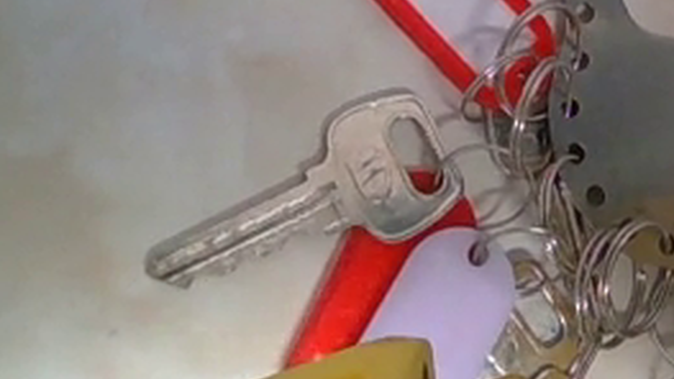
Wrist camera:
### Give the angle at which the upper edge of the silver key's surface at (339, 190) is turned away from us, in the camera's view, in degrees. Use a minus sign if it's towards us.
1

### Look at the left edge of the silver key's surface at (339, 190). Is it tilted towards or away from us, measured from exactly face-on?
towards

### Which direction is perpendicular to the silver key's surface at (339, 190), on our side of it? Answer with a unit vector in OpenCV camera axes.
x=0.26, y=-0.01, z=-0.97

